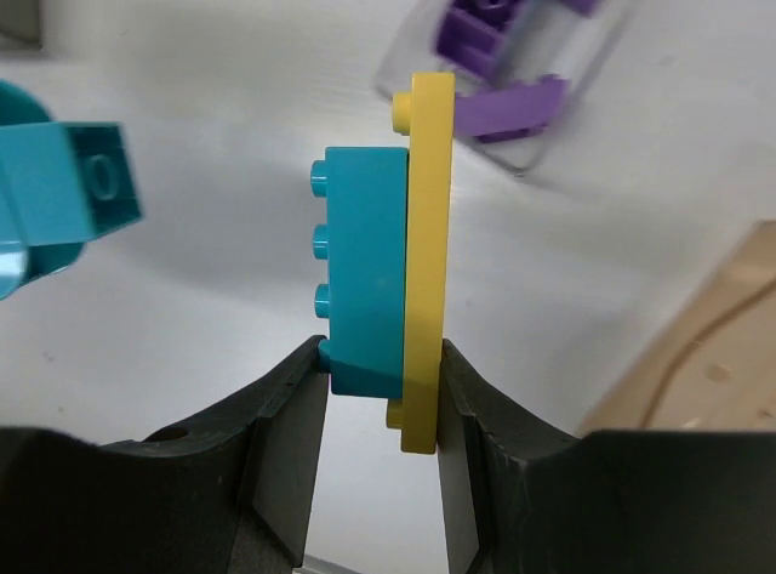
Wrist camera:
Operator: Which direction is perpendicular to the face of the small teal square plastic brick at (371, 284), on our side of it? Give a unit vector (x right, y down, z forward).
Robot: [-0.09, 0.27, -0.96]
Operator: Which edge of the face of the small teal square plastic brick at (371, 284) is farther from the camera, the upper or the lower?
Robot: lower
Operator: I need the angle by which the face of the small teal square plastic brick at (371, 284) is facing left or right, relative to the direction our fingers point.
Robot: 4 degrees left
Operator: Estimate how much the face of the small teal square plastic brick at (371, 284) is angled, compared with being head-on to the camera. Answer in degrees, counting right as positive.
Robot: -8
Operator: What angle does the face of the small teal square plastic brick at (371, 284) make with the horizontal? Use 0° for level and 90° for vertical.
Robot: 11 degrees
